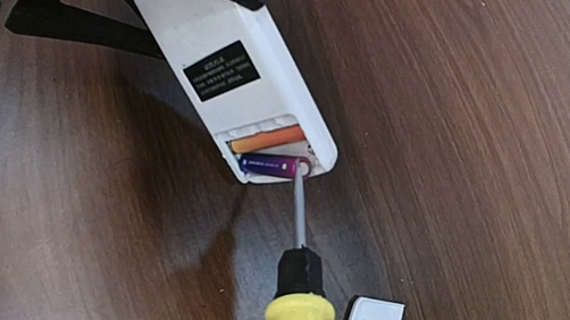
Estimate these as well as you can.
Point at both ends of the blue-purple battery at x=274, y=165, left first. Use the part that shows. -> x=238, y=163 and x=310, y=167
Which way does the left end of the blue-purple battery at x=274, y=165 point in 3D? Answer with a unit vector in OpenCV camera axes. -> (-0.80, -0.03, 0.59)
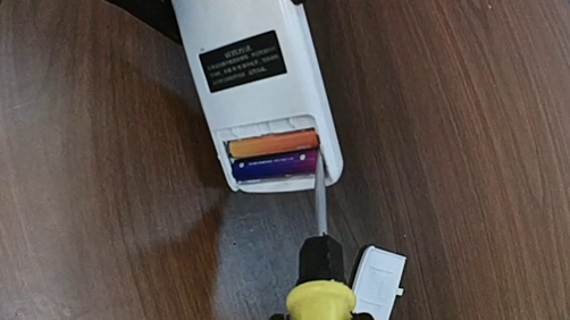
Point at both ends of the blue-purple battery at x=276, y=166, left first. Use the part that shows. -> x=233, y=173 and x=318, y=160
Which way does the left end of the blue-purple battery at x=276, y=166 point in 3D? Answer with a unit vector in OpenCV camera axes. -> (-0.85, 0.14, 0.50)
